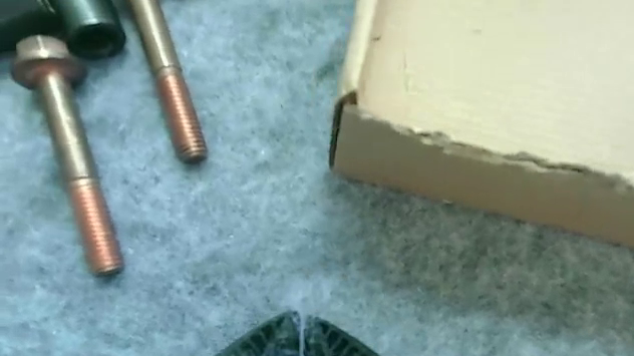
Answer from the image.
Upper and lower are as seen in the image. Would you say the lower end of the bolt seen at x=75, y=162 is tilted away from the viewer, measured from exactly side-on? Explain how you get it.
Ends: lower x=109, y=274; upper x=39, y=35
Axis, upper to lower (right, down, forward): x=0.31, y=0.93, z=-0.20
Result: No.
